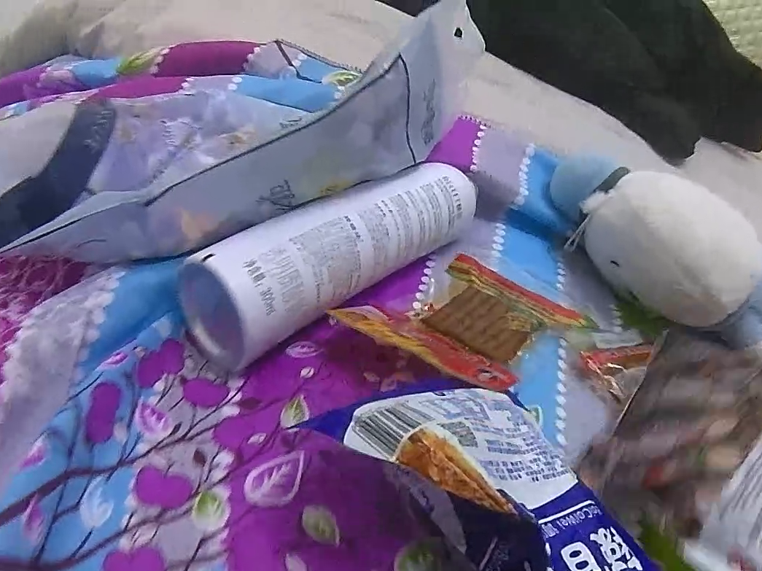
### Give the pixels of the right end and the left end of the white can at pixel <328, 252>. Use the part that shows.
<472, 182> and <193, 336>

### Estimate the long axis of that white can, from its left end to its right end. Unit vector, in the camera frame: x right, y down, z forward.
x=0.62, y=-0.39, z=0.68

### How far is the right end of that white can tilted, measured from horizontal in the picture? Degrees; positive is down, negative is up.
-29

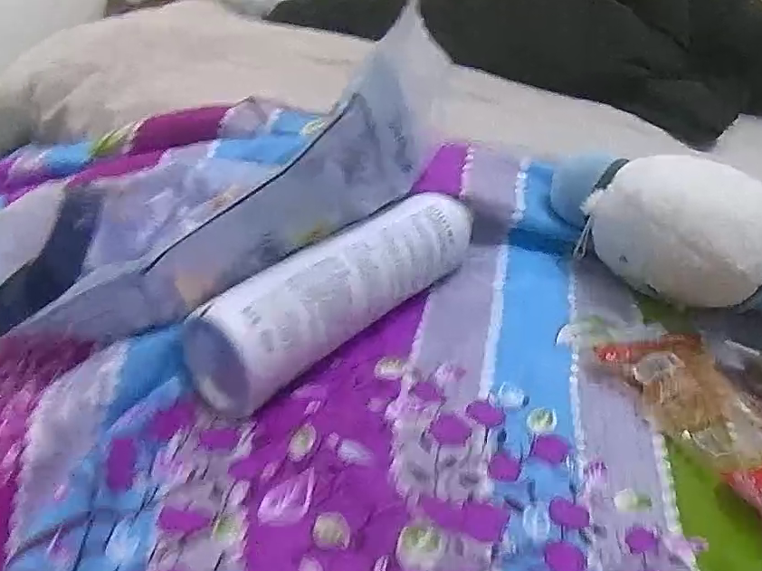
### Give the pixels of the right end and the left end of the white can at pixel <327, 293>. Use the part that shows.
<470, 216> and <192, 383>

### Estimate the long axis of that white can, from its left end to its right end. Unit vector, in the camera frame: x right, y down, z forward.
x=0.63, y=-0.35, z=0.69

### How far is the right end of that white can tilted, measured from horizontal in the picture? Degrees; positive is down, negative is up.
-31

